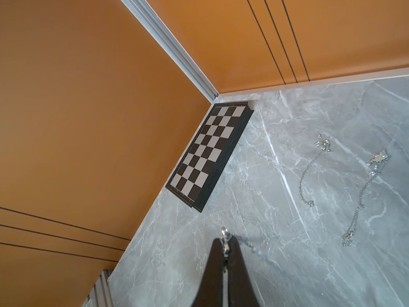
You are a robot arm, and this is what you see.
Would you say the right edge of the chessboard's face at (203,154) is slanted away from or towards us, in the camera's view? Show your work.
Normal (right, down, forward): x=-0.65, y=-0.51, z=-0.57
Result: Towards
